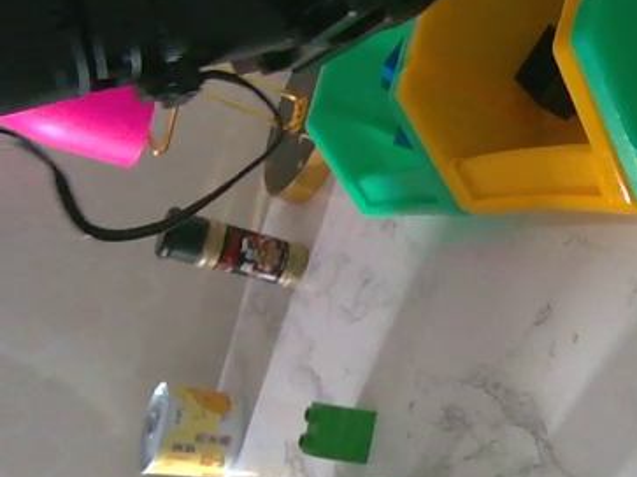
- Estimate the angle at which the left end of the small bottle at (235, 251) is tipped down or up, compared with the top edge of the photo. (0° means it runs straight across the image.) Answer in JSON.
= {"direction": "up", "degrees": 13}
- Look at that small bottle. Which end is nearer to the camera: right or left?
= left
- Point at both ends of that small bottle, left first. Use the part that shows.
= (159, 234) and (306, 268)
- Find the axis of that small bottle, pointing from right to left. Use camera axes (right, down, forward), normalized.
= (-0.92, -0.25, -0.31)
